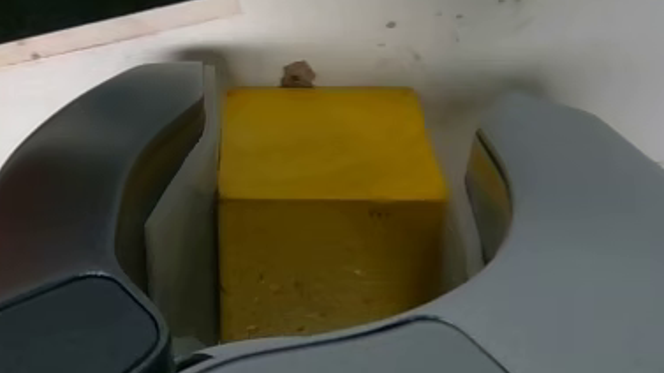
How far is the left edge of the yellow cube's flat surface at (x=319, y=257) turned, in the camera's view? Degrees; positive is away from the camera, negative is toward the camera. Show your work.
Normal (right, down, forward): [0.08, 0.42, -0.91]
Result: -4
